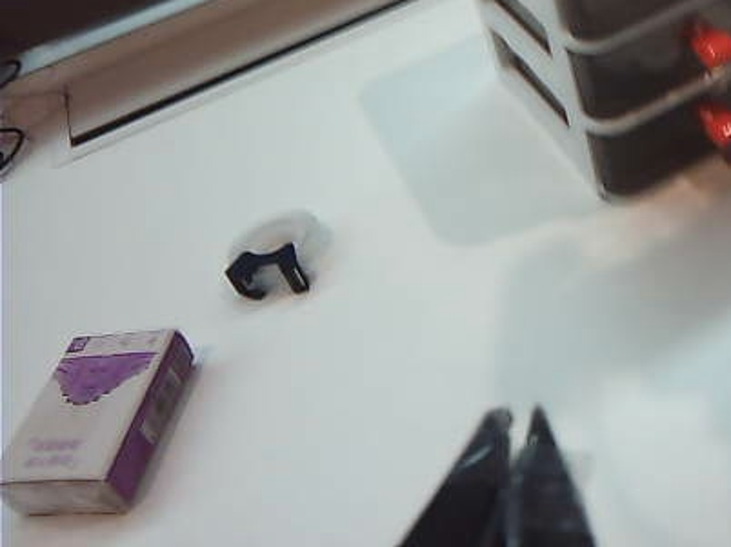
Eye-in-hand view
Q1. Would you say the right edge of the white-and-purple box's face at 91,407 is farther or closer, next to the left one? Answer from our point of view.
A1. Closer.

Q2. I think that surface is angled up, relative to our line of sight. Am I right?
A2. Yes.

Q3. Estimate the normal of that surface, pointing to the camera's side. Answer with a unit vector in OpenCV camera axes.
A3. [-0.33, -0.64, -0.70]

